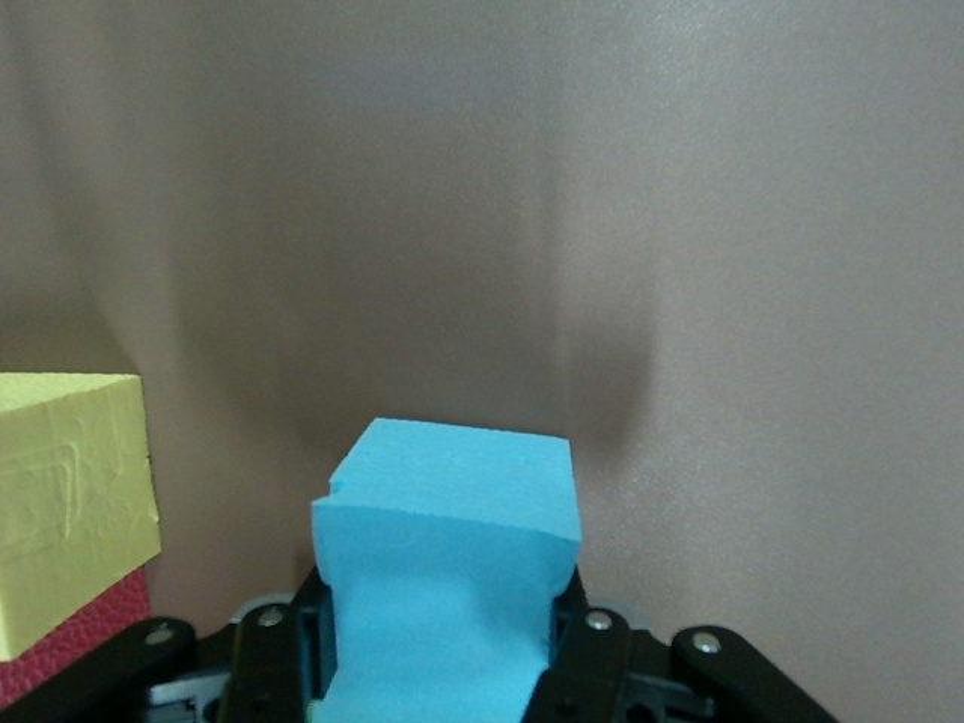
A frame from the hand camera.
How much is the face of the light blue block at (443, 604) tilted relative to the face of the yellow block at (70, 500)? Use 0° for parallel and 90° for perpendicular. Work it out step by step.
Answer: Normal (right, down, forward): x=-0.07, y=0.21, z=-0.98
Other normal: x=0.99, y=0.00, z=-0.12
Result: 87°.
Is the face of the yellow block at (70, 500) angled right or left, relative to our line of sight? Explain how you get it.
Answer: Normal (right, down, forward): x=0.99, y=0.00, z=-0.12
Result: Right.
